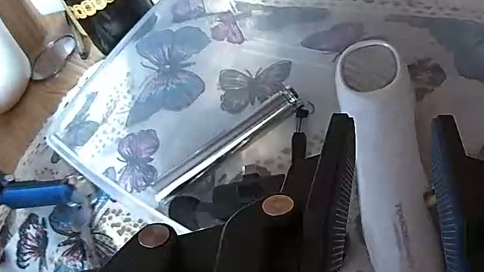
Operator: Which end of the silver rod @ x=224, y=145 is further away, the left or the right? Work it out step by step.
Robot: Ends: left x=152, y=195; right x=297, y=94
Axis, right to left (right, down, forward): (-0.81, 0.57, 0.17)
Result: Left.
